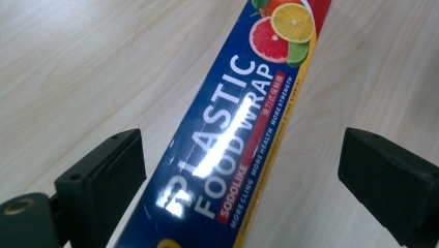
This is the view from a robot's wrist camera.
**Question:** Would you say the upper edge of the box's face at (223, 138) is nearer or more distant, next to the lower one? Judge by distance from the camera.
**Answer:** More distant

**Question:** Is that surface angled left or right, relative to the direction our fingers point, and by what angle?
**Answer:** Right by 7 degrees

